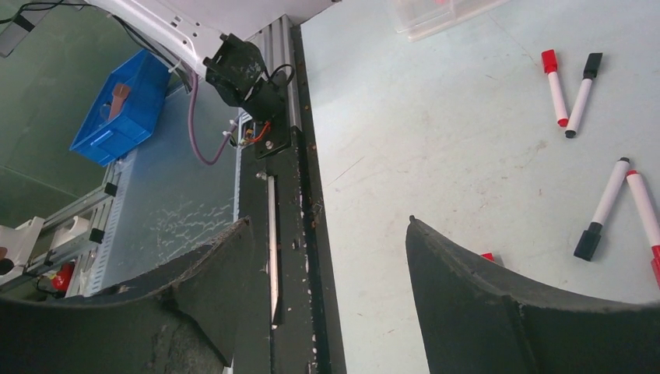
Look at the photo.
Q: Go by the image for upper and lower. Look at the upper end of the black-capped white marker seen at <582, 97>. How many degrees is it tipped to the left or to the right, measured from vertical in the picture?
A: 18° right.
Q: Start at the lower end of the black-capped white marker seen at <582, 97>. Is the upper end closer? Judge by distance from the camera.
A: Nope.
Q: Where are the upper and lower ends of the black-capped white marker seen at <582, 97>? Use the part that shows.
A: <596, 53> and <569, 137>
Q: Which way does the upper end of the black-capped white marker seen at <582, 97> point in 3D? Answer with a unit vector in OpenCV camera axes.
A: (0.43, -0.88, 0.20)
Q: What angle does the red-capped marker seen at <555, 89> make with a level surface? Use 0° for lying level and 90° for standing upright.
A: 2°.
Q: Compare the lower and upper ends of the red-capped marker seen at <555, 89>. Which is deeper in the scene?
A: Upper.
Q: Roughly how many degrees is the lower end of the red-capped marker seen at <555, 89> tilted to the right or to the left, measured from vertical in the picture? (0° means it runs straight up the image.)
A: 13° right.
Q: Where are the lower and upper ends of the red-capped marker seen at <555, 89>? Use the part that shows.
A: <564, 126> and <547, 50>
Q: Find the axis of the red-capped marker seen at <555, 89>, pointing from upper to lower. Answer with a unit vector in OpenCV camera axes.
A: (-0.11, 0.90, -0.42)
